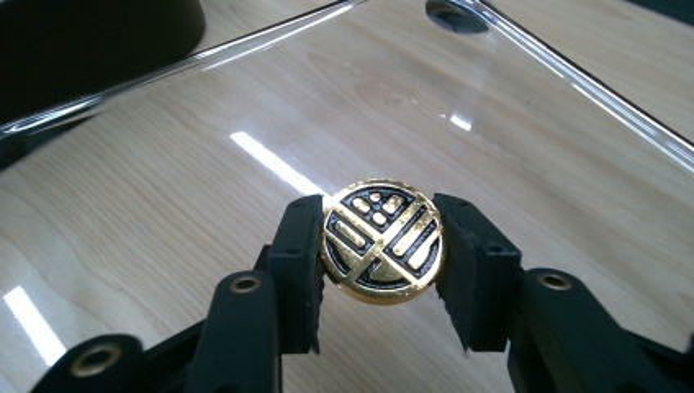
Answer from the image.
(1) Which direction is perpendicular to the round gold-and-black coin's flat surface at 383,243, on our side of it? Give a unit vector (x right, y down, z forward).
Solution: [-0.06, -0.50, -0.86]
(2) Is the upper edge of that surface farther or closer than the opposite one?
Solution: Farther.
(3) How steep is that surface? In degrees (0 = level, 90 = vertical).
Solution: 5 degrees.
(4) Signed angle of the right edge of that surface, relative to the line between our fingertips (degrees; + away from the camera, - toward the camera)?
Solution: -4
